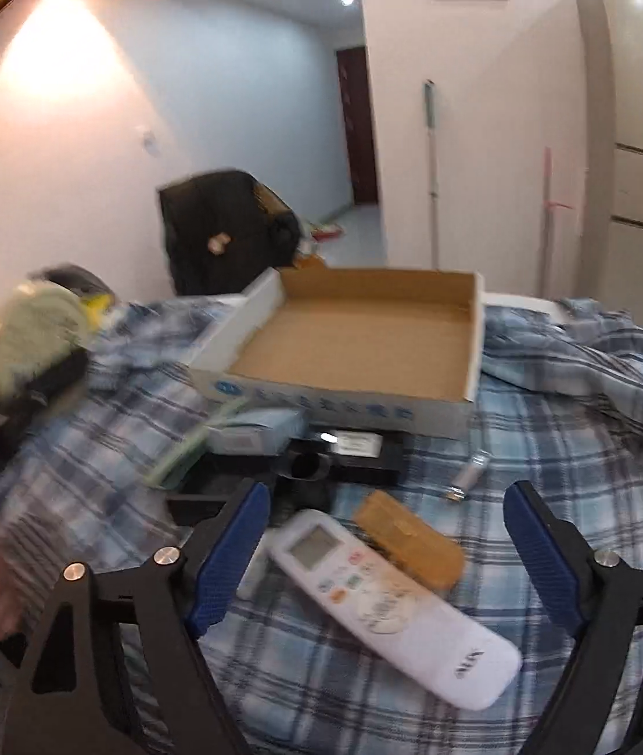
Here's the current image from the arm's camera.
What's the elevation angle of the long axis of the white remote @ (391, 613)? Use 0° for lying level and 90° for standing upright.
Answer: 1 degree
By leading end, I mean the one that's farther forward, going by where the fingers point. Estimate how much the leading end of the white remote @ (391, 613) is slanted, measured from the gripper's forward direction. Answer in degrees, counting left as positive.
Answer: 50
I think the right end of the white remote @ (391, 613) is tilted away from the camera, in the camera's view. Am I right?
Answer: No
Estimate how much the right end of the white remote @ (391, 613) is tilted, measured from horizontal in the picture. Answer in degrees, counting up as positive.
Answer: -37
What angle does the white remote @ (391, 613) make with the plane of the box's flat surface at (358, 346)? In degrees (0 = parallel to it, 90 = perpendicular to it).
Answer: 2 degrees
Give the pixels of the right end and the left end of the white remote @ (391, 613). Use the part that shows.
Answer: (505, 688) and (286, 522)
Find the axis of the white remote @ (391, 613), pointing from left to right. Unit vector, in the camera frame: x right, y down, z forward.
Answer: (0.64, 0.37, -0.68)
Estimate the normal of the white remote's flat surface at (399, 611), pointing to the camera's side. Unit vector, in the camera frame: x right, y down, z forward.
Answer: (-0.18, -0.78, -0.59)
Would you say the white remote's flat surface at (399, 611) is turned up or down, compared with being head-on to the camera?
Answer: Up
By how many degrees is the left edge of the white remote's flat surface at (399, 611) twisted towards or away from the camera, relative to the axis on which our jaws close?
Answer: 5 degrees away
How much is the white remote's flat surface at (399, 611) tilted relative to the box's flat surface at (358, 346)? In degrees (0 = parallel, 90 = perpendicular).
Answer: 4 degrees
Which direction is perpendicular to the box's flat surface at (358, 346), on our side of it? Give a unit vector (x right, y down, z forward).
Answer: (-0.20, -0.74, -0.64)
